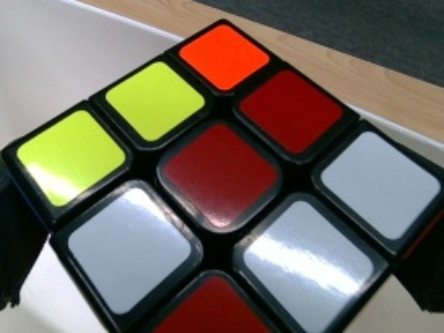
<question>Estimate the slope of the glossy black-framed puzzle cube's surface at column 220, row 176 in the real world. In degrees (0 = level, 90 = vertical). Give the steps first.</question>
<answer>Normal (right, down, forward): (0.13, -0.42, -0.90)
Up: (0.10, -0.34, -0.93)
Result: 5°</answer>
